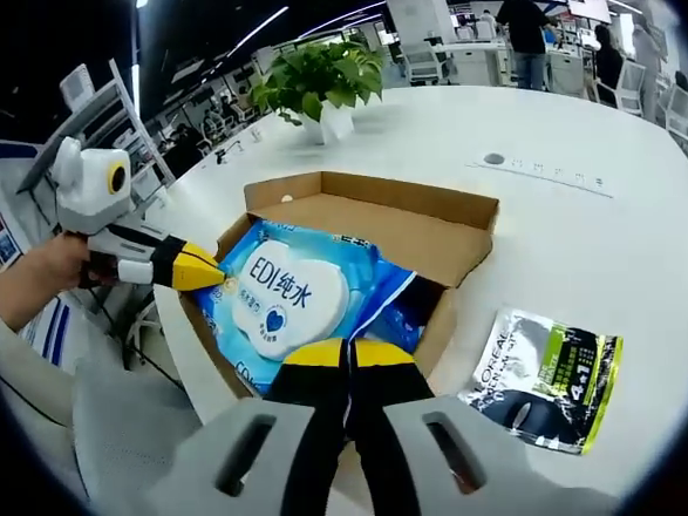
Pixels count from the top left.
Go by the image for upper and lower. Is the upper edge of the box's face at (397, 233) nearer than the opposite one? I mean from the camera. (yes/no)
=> No.
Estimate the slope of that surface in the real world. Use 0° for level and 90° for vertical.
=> 29 degrees.
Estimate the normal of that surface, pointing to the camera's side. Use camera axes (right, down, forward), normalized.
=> x=0.00, y=-0.90, z=-0.44
